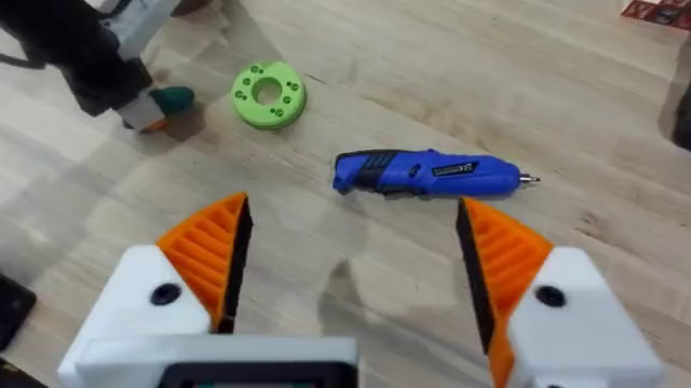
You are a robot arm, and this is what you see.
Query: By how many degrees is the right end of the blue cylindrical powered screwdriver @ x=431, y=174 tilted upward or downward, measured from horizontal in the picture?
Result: 4° downward.
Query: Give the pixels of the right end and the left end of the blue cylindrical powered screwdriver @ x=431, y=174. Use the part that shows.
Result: x=539, y=182 and x=333, y=167
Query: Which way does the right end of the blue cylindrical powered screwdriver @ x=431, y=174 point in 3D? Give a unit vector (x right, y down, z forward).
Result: [0.99, 0.08, -0.13]
